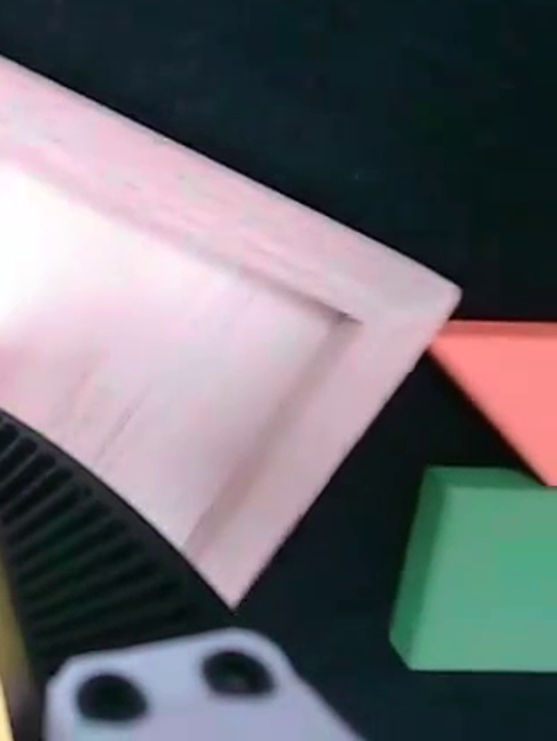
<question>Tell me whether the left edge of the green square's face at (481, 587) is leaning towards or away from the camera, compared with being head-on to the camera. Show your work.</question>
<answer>Normal (right, down, forward): (0.23, 0.40, -0.89)
Result: towards</answer>
